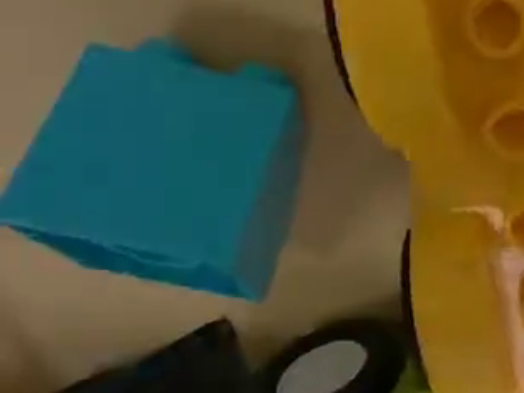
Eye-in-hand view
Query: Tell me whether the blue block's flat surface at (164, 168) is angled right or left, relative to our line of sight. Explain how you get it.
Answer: Normal (right, down, forward): [-0.12, -0.33, -0.94]
Result: left
